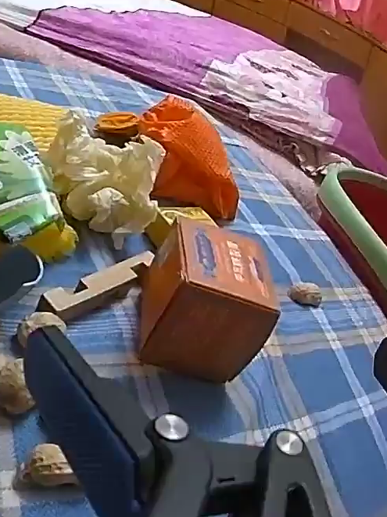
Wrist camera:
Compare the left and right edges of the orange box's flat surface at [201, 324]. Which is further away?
the right edge
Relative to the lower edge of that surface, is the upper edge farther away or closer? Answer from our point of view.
closer
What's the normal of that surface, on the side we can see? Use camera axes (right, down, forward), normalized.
(0.13, 0.58, -0.80)
